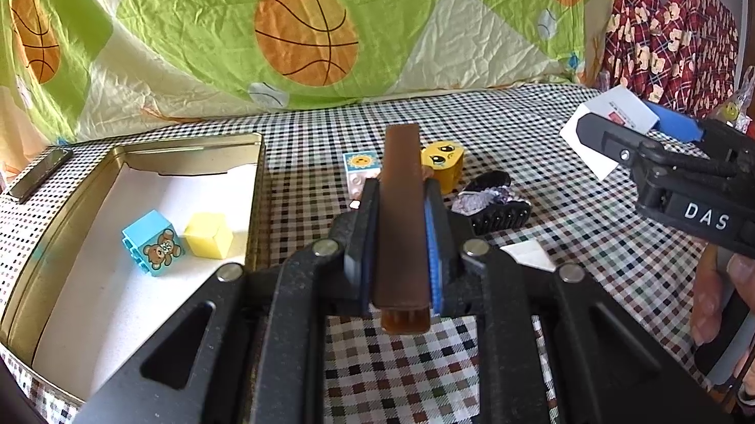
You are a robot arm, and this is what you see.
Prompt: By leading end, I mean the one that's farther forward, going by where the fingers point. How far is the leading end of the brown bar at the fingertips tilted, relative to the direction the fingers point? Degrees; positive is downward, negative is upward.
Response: -19

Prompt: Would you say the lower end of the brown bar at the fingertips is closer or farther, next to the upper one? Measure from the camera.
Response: Closer

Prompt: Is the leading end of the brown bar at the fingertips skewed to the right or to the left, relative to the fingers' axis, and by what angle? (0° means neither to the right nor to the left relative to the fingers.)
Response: 0°

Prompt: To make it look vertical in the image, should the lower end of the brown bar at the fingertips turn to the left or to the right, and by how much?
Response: 0°

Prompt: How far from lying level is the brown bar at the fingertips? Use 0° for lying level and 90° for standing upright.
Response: 14°

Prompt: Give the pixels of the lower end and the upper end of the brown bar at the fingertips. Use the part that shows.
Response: (401, 333) and (401, 124)

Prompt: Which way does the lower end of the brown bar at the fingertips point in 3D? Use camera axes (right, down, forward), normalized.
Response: [-0.05, 0.80, -0.60]

